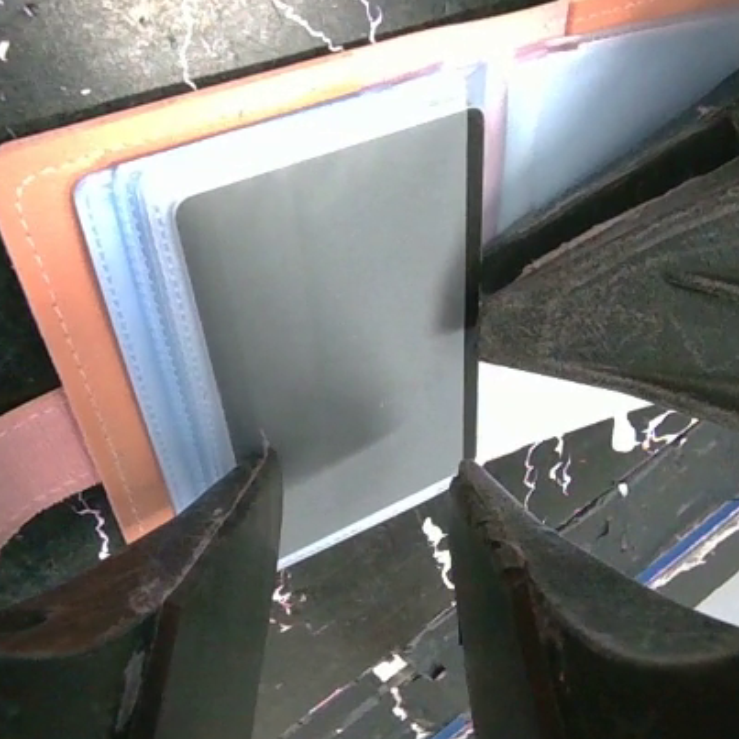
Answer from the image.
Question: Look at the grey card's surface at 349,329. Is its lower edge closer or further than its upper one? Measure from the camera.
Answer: further

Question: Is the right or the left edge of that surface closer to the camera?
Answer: left

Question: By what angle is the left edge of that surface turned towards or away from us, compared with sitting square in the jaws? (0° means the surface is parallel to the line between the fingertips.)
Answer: 29 degrees towards

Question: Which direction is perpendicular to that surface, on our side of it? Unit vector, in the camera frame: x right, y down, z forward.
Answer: [0.49, 0.50, -0.72]

